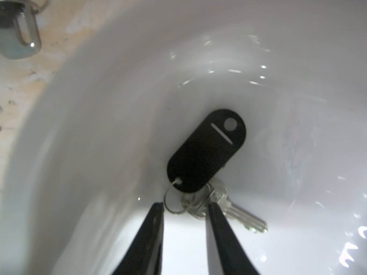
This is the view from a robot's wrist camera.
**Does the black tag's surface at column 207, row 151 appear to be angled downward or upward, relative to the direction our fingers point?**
upward

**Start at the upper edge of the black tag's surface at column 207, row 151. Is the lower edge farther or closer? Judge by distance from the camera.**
farther

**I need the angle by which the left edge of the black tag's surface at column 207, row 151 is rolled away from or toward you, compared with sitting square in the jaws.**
2 degrees away from me

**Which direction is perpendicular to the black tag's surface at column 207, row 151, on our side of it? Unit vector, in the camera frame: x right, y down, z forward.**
x=0.00, y=0.35, z=-0.94

